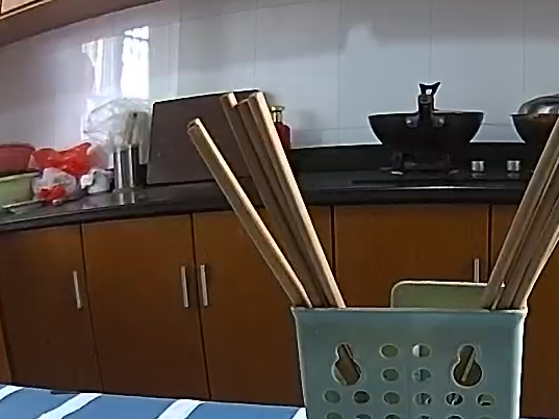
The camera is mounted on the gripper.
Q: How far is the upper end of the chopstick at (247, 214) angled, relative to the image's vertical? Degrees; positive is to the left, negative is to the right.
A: 31
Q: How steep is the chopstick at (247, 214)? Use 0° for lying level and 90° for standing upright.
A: 60°
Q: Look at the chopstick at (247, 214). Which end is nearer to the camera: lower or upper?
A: upper
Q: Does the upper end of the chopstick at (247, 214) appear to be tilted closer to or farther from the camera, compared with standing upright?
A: closer
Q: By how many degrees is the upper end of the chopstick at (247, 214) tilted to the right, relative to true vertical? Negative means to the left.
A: -29
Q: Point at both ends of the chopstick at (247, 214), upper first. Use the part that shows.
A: (191, 120) and (305, 307)
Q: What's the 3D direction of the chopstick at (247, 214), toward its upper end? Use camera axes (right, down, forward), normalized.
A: x=-0.51, y=-0.83, z=-0.23
